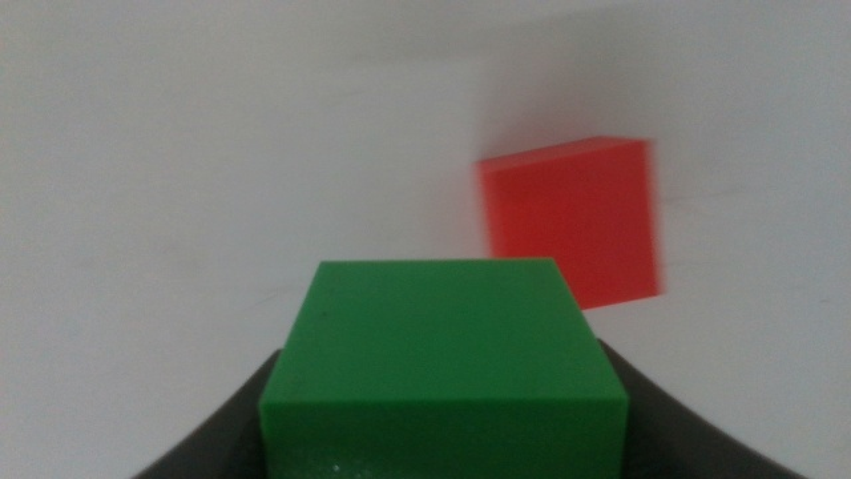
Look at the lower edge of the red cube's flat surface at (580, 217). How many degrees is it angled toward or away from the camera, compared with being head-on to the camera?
Away by 7 degrees
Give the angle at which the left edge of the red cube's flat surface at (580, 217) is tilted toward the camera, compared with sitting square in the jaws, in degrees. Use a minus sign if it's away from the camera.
-1
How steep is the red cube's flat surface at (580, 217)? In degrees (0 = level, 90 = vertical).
2 degrees
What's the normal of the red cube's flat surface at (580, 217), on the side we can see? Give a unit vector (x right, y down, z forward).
x=-0.01, y=0.16, z=-0.99
